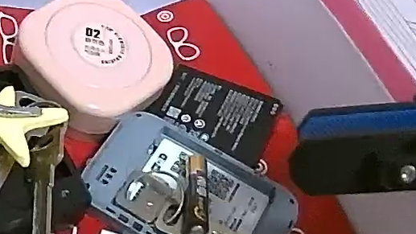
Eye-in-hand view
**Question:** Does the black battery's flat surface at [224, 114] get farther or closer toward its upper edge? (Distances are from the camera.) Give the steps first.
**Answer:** Normal (right, down, forward): x=0.08, y=-0.64, z=-0.76
Result: farther

